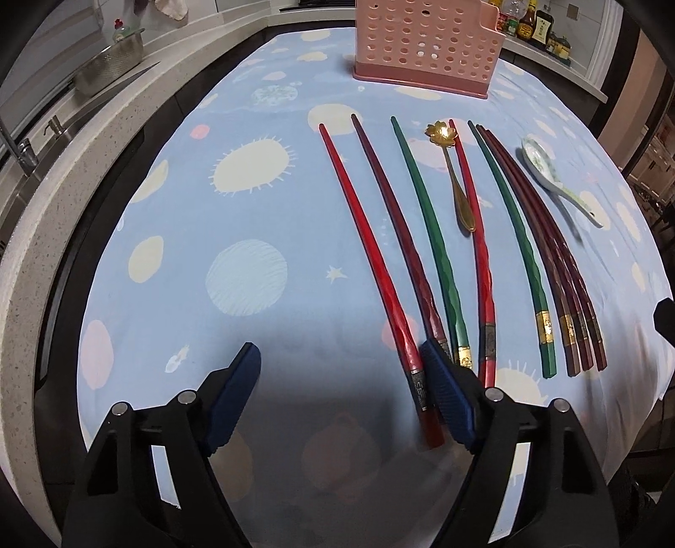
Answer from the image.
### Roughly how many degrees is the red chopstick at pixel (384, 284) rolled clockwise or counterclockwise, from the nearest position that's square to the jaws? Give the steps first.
Ends: upper (320, 124); lower (436, 447)
Axis, lower to upper (right, down, forward): x=-0.25, y=-0.87, z=0.43
Fingers: x=-0.01, y=-0.27, z=0.96
Result: CCW by 19°

